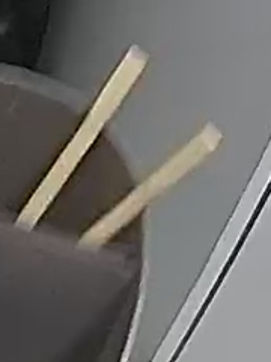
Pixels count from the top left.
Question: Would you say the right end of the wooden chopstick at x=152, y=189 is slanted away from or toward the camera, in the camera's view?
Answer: toward the camera

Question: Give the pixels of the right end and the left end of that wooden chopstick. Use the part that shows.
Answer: x=220, y=131 and x=83, y=246

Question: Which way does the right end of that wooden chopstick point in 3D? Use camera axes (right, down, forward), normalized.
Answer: [0.74, -0.61, -0.28]

